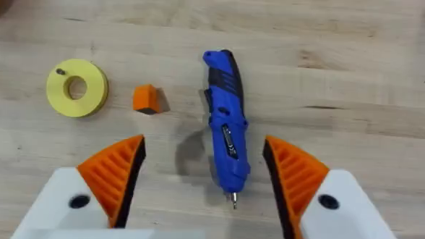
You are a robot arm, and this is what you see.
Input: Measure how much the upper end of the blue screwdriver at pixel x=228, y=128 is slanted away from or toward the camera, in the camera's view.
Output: 3 degrees away from the camera
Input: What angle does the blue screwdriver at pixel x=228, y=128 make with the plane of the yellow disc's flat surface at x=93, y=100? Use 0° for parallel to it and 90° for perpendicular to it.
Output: 2 degrees
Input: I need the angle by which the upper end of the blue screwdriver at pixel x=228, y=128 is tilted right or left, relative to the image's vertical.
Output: 5 degrees left
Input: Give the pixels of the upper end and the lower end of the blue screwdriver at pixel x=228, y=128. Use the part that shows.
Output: x=220, y=49 and x=235, y=208
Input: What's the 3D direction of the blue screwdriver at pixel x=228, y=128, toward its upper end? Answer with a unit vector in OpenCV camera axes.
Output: (-0.09, -0.99, 0.09)
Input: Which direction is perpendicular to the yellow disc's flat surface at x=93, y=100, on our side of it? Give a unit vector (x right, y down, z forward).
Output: (0.03, -0.05, -1.00)
